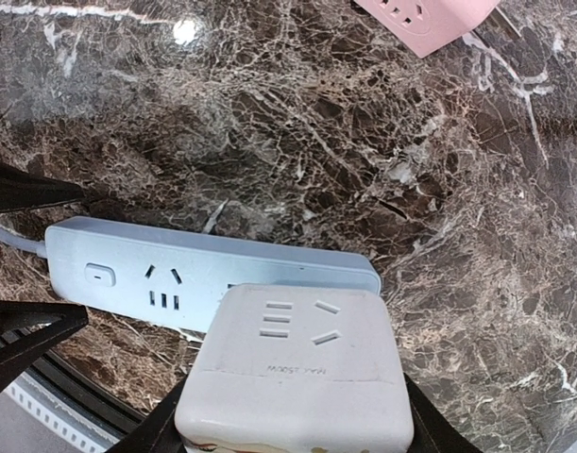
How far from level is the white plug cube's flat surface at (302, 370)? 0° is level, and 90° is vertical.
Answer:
80 degrees
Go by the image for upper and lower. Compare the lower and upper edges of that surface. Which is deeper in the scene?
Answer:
Upper
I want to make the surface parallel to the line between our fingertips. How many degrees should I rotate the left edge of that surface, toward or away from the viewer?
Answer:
Turn it 4 degrees away from the viewer
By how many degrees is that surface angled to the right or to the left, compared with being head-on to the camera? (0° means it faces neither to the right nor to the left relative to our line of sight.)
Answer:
6 degrees right
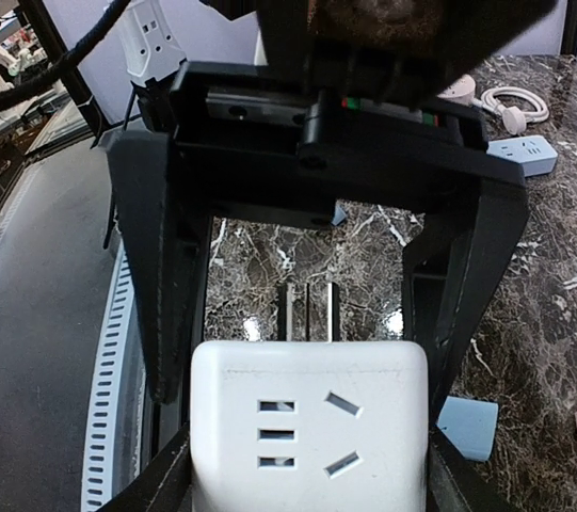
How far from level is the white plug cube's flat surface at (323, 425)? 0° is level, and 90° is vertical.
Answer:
23 degrees
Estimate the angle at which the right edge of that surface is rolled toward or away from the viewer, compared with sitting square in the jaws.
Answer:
3 degrees away
